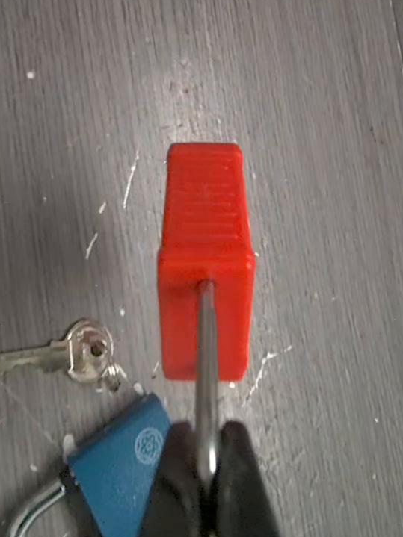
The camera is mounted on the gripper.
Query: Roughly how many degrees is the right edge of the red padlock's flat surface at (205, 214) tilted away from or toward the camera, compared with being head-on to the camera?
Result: Away from the camera by 2°.
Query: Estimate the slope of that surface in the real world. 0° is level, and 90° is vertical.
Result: 53°.
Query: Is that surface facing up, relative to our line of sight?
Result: Yes.
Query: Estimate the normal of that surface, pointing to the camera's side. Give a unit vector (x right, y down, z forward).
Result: (0.01, -0.73, -0.68)
